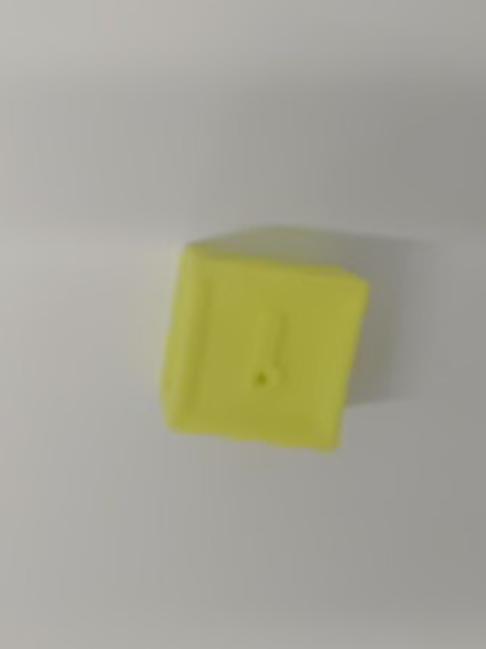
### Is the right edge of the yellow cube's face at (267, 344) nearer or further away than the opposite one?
Further away.

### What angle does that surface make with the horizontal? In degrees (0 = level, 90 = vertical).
4 degrees.

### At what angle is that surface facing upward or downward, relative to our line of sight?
Downward by 8 degrees.

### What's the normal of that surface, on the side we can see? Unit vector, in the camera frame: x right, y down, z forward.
x=0.19, y=0.12, z=-0.97

